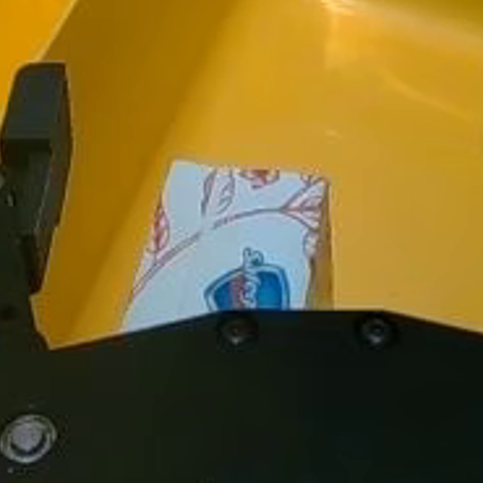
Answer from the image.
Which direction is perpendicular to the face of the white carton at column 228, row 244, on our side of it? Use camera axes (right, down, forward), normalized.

(0.01, -0.46, -0.89)

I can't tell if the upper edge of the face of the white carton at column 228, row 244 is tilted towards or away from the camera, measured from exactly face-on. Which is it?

Away

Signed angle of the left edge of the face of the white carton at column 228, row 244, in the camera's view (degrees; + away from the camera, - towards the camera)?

0

